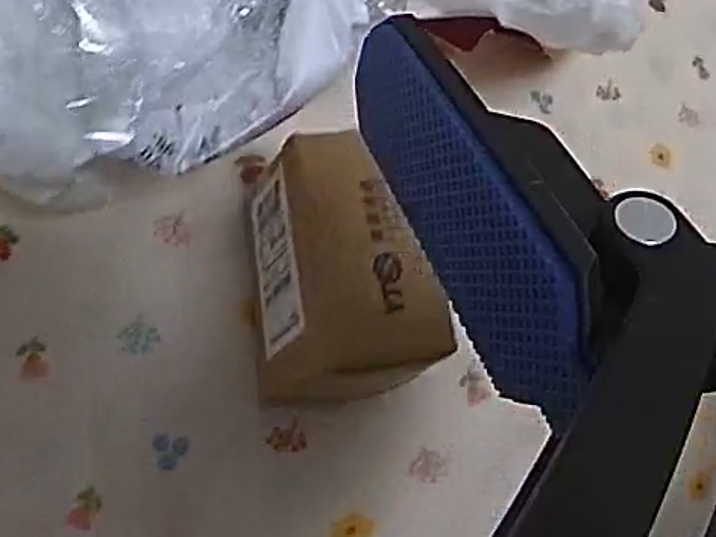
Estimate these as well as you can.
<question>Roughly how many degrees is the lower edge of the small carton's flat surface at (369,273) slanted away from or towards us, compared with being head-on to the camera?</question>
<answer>towards by 19 deg</answer>
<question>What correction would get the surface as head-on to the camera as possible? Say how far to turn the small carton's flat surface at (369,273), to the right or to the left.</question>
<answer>turn it left by 24 deg</answer>
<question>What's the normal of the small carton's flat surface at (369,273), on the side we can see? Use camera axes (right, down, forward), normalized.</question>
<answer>x=0.38, y=-0.31, z=-0.87</answer>
